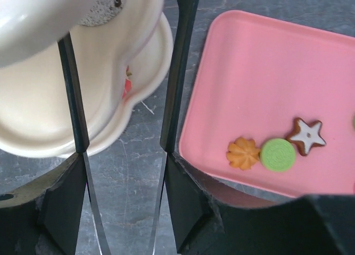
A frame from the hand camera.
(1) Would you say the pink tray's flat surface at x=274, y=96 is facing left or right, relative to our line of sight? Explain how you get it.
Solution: Normal (right, down, forward): x=0.17, y=-0.01, z=-0.99
Result: right
